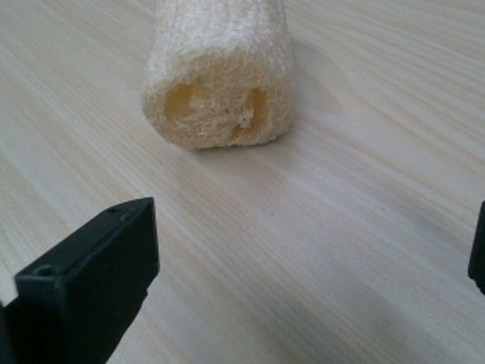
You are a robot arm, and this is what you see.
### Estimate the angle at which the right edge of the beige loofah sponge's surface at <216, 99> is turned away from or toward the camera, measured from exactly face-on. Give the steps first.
Normal (right, down, forward): [0.14, 0.87, -0.47]
Result: Away by 7°.

